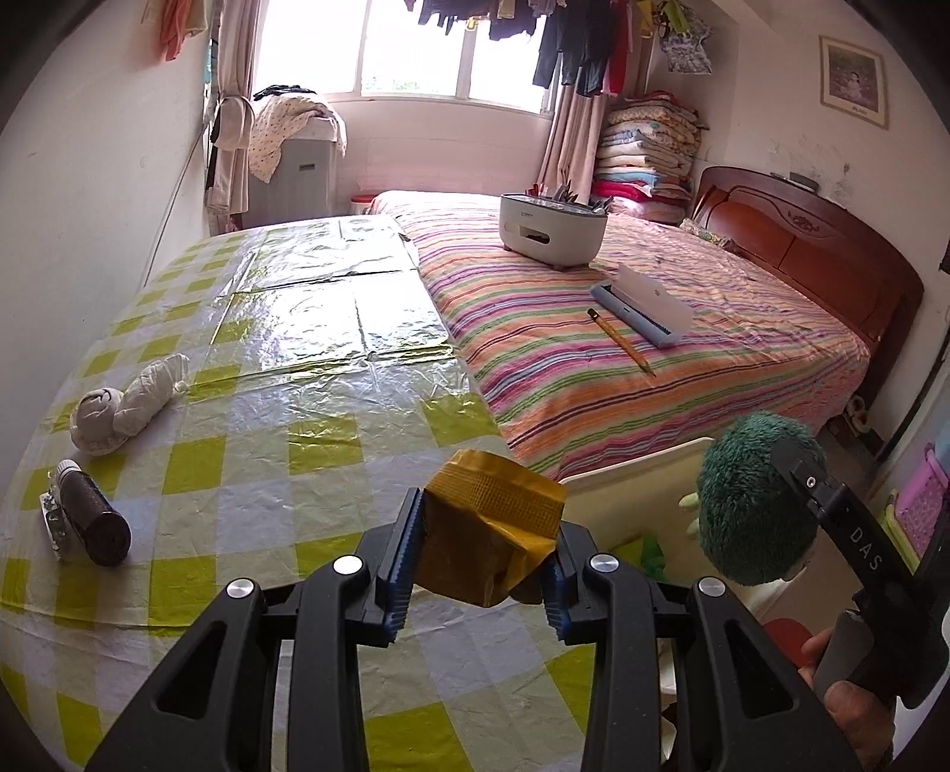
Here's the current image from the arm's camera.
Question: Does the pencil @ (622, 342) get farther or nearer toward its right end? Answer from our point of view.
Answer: nearer

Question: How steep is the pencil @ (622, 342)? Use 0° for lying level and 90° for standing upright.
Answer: 5 degrees

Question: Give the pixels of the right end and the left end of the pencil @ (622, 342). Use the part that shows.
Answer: (655, 376) and (587, 310)

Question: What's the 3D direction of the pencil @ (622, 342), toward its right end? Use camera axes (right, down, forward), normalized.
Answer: [0.39, 0.65, -0.65]

